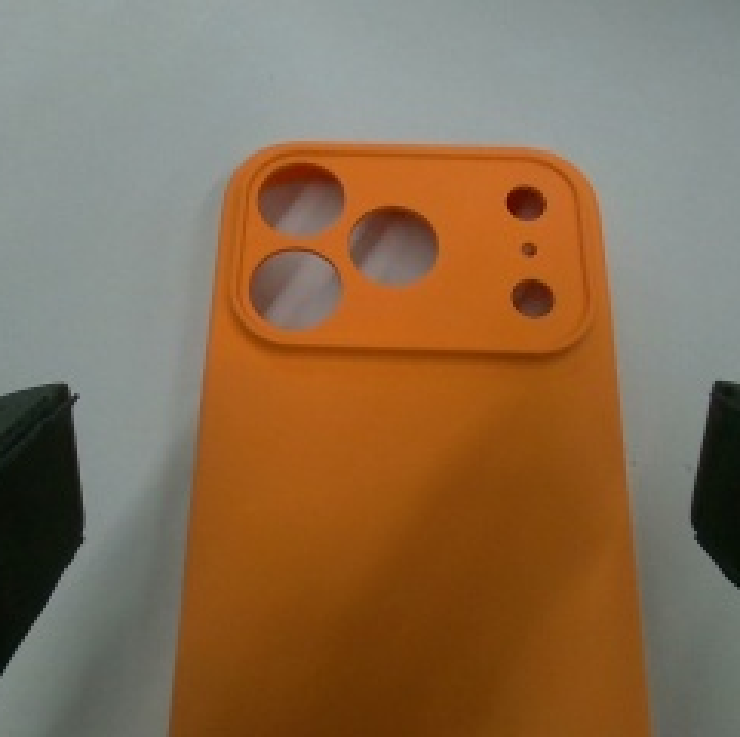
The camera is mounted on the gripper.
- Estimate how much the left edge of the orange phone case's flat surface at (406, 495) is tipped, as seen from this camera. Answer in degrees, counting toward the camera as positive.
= 6
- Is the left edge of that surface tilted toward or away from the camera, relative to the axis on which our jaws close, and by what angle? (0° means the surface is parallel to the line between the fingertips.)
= Away from the camera by 2°.
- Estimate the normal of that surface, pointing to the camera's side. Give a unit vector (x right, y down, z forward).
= (0.04, -0.29, -0.96)
